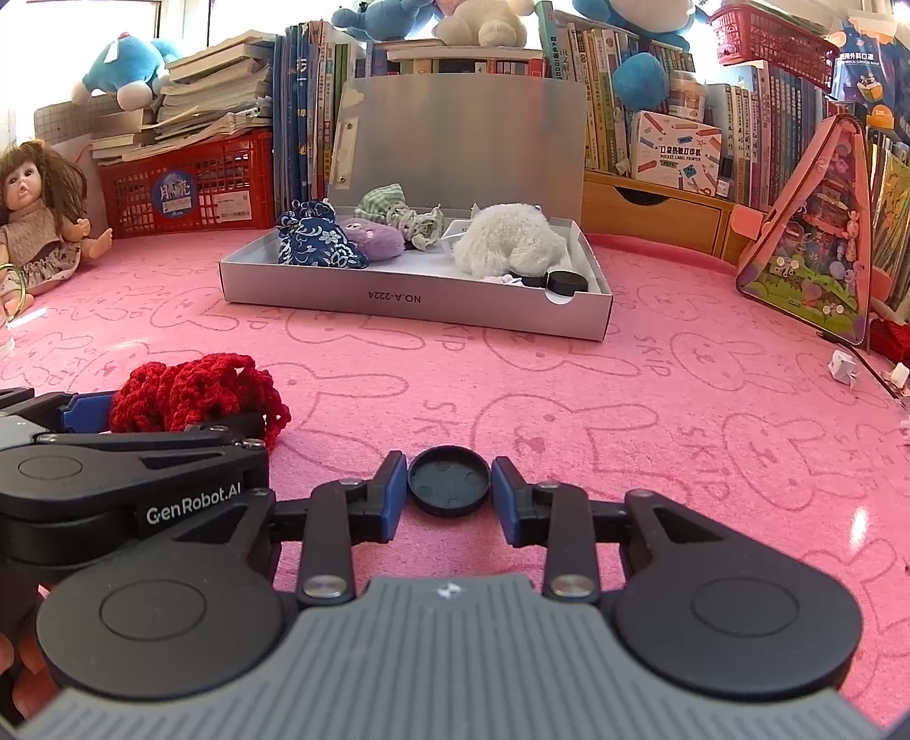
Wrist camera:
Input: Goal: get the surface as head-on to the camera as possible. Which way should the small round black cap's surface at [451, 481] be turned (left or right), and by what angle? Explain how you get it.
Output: Normal (right, down, forward): (0.03, -0.75, -0.66)
Result: turn it left by 2 deg
